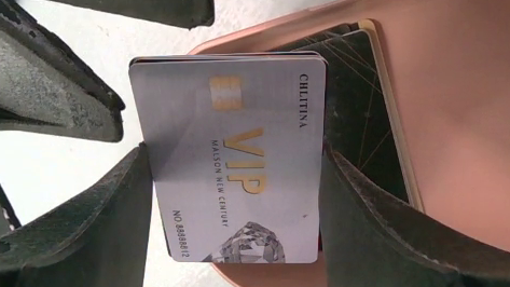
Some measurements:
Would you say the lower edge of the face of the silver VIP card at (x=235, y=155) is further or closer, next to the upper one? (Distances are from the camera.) further
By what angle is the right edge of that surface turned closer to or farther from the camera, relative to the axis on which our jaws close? 4 degrees closer
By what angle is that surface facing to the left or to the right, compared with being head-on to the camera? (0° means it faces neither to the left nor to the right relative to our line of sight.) 6 degrees left
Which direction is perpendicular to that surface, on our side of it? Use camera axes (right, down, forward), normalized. x=-0.04, y=0.60, z=-0.80
